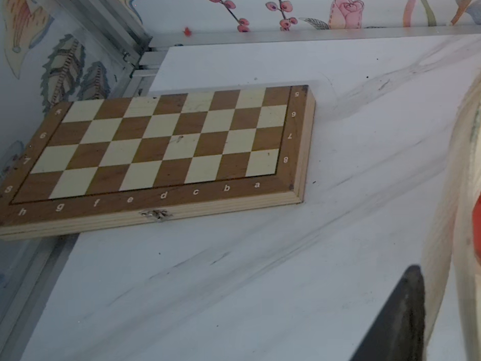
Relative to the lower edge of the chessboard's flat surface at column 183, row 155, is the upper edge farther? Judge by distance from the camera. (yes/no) yes
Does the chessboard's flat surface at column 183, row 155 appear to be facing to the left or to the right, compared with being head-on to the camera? left
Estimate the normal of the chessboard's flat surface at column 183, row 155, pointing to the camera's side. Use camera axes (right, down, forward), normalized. (-0.39, -0.42, -0.82)
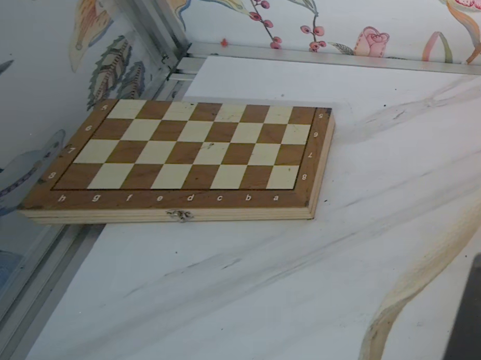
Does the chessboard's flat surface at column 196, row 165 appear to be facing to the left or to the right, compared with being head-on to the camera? left
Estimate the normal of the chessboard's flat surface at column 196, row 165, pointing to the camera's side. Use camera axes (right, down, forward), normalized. (-0.30, -0.47, -0.83)
